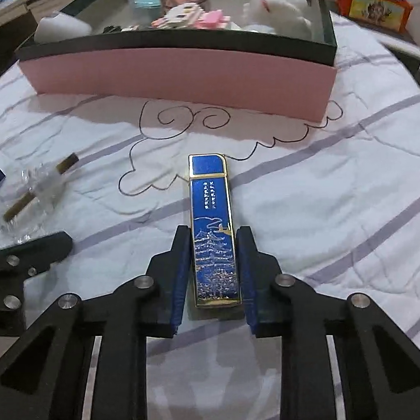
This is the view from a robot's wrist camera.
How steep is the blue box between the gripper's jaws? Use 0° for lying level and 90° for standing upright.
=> 7 deg
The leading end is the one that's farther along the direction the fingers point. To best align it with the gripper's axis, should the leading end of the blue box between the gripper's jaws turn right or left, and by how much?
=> turn it right by 4 deg
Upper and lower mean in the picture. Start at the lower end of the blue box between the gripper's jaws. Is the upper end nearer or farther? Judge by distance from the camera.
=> farther
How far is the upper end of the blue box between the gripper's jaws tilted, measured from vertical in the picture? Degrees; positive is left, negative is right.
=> 3
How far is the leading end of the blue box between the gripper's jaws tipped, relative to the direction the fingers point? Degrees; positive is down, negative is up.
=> -36
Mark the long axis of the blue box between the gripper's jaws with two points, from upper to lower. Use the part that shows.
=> (207, 154) and (216, 307)
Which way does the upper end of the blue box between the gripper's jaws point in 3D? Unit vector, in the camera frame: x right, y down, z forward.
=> [-0.05, -0.86, 0.50]
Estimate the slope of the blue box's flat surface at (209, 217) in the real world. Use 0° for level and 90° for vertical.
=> 10 deg
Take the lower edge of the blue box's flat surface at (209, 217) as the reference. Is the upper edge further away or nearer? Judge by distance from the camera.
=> further away
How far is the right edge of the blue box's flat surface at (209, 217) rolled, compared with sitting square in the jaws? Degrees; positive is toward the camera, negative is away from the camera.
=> 1
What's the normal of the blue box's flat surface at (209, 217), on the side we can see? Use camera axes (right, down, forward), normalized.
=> [-0.02, -0.51, -0.86]
